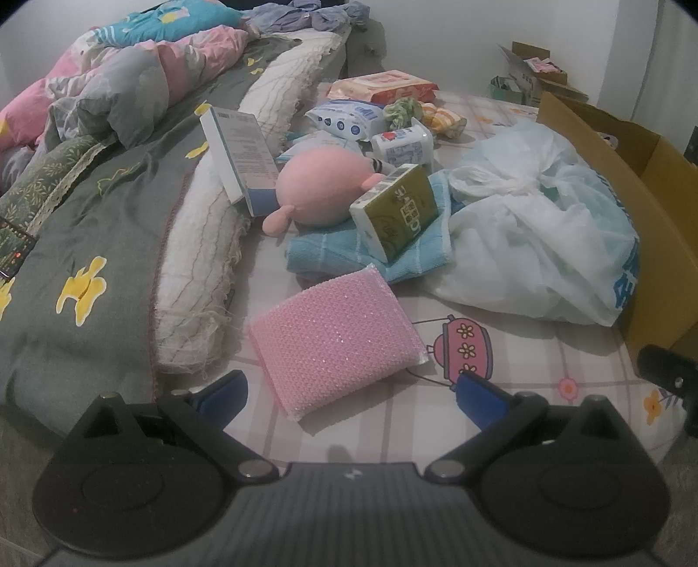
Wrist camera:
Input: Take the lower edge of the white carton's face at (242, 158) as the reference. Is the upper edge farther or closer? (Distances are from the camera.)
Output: Farther.
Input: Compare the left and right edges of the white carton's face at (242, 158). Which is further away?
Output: Right.
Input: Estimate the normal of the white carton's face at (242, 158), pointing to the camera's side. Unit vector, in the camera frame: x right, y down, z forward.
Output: [0.77, -0.36, -0.53]
